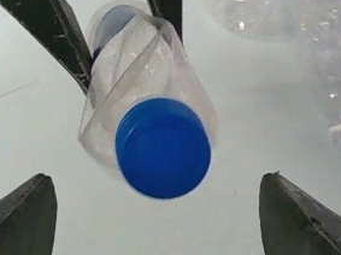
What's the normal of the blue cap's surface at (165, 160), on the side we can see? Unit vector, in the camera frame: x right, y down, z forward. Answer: x=0.12, y=0.15, z=-0.98
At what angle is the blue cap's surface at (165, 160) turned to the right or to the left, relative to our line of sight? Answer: 7 degrees to the right
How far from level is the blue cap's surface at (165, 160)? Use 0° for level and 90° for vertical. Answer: 31 degrees
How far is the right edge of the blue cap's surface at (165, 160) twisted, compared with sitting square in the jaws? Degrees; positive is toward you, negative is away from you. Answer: -6
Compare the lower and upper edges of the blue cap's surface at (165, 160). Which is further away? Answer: the lower edge
